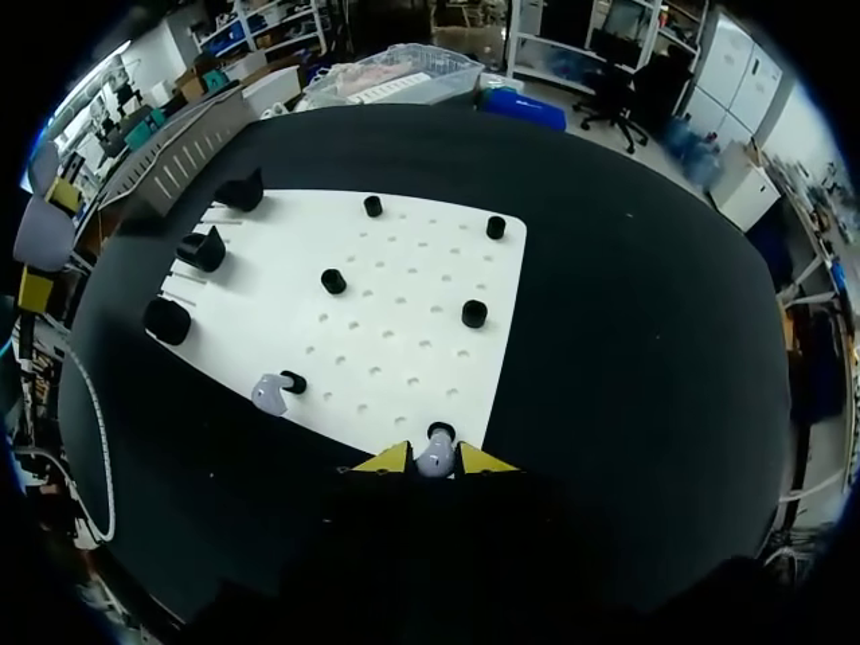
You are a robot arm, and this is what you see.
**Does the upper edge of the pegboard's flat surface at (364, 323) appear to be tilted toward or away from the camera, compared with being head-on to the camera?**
away

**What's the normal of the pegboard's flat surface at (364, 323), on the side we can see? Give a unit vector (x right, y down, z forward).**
[-0.05, -0.37, -0.93]

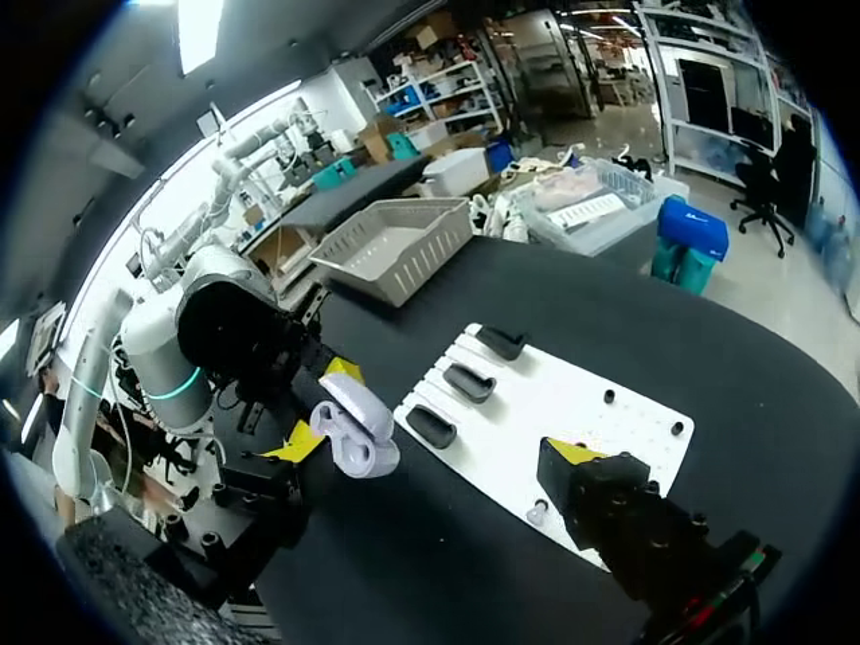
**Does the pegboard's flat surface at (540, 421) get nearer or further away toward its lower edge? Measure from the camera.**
nearer

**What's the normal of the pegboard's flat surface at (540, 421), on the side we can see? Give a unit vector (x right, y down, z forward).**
[-0.40, -0.64, -0.66]

